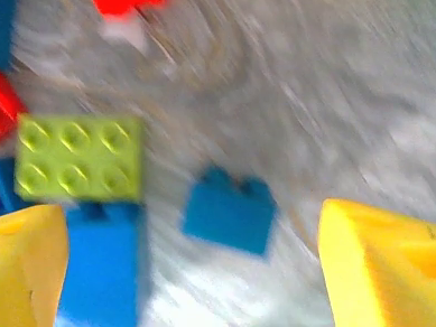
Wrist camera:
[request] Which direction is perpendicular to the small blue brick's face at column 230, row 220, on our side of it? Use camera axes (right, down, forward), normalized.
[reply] x=0.03, y=0.08, z=-1.00
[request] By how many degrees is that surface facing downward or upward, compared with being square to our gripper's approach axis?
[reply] Upward by 34°.
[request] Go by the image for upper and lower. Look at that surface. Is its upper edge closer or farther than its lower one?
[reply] Closer.
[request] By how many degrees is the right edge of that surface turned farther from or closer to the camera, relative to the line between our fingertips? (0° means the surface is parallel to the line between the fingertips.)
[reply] Closer to the camera by 2°.
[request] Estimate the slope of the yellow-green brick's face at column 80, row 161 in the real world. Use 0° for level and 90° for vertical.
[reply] 3°.
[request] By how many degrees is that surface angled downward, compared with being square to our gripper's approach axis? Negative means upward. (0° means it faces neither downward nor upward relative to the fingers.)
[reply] -36
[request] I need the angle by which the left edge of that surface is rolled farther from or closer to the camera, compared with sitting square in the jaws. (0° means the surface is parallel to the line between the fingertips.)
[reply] Farther from the camera by 1°.
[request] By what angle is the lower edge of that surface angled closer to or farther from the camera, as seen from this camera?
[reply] Farther from the camera by 3°.
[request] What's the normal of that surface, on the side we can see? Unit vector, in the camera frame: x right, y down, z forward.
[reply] x=0.03, y=0.05, z=-1.00
